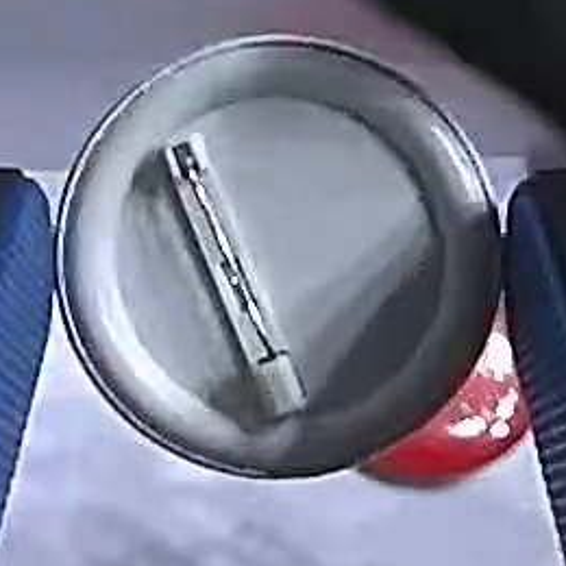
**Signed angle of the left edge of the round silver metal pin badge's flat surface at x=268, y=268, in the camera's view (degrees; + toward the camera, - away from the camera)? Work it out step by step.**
Normal (right, down, forward): [0.05, 0.03, -1.00]
Result: 2

